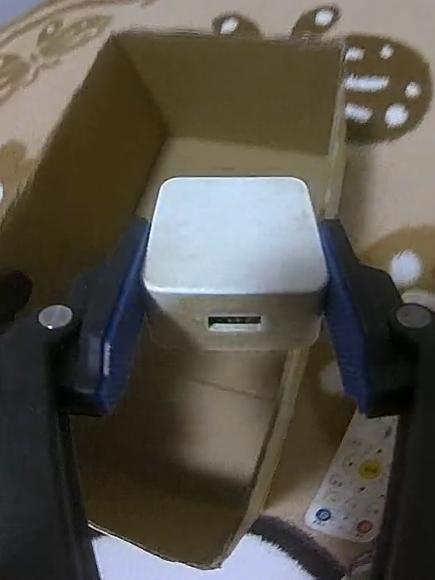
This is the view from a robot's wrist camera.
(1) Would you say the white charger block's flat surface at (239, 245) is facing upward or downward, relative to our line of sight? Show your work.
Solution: Normal (right, down, forward): [-0.04, -0.51, -0.86]
Result: Upward.
